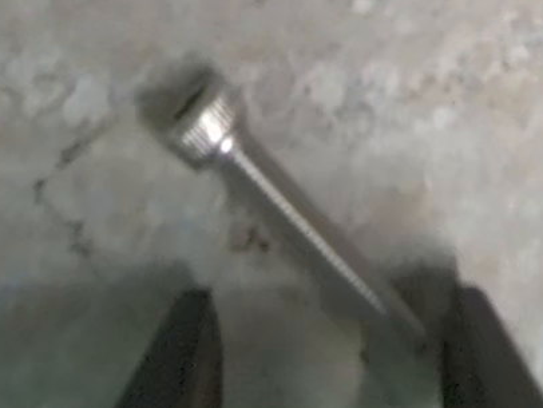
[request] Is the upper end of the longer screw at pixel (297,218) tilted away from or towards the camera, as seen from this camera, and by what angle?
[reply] 22 degrees towards the camera.
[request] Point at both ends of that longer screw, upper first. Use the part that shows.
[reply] (180,97) and (424,350)
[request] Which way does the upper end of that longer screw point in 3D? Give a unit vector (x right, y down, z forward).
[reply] [-0.70, -0.63, -0.34]
